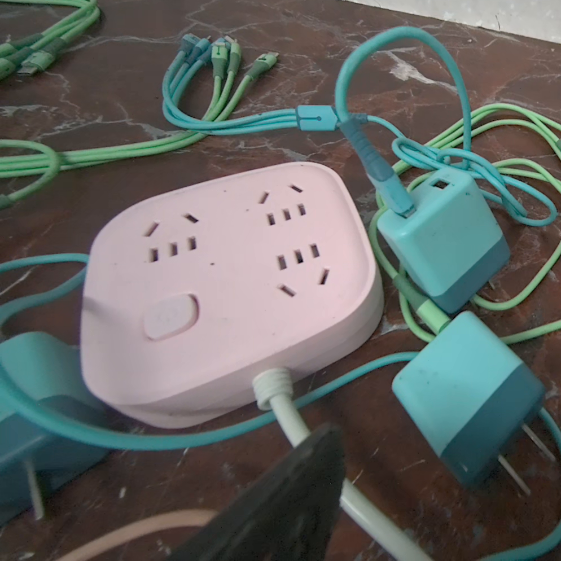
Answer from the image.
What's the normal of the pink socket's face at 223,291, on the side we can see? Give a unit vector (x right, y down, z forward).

x=-0.31, y=-0.57, z=-0.76

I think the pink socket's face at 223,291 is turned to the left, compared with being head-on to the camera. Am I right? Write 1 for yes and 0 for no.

1

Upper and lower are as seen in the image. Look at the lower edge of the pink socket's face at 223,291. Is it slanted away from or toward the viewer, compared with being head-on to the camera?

toward

